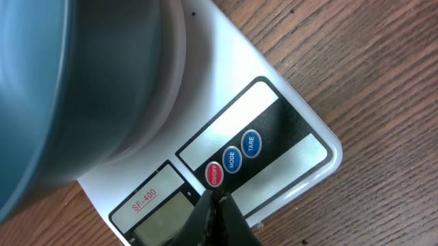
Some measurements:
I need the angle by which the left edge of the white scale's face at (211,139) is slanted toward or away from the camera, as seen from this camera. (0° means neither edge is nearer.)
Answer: 18° away
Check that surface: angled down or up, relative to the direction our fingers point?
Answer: up
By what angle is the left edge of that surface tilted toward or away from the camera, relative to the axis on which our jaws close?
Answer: 15° away
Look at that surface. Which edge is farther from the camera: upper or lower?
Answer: lower
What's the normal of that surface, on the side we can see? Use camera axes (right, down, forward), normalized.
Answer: (-0.27, 0.13, -0.95)
